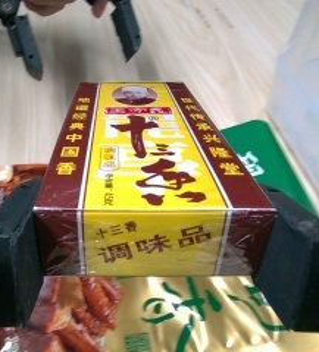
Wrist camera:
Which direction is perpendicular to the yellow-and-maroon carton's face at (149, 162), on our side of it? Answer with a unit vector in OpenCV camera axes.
[0.08, -0.84, -0.54]

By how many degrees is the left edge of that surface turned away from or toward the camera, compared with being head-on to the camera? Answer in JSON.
{"direction": "toward", "degrees": 7}

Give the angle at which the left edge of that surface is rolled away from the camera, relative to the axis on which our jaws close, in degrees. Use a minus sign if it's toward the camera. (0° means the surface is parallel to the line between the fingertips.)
0

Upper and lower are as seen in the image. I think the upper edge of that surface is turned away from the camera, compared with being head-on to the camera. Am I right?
yes

